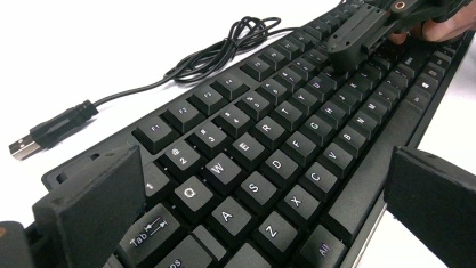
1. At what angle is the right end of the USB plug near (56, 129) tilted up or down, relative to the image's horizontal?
32 deg up
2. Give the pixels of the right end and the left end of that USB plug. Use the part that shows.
(93, 106) and (13, 155)
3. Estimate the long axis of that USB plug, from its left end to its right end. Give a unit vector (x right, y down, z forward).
(0.67, -0.61, 0.42)
